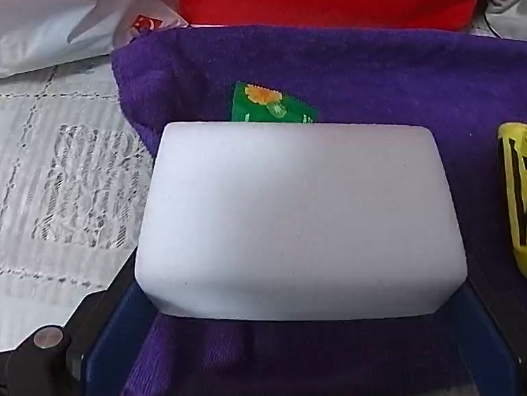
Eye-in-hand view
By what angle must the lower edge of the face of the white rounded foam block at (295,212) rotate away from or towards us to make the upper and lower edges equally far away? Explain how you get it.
Normal (right, down, forward): x=-0.03, y=-0.46, z=-0.89
Result: Turn it away from us by 26 degrees
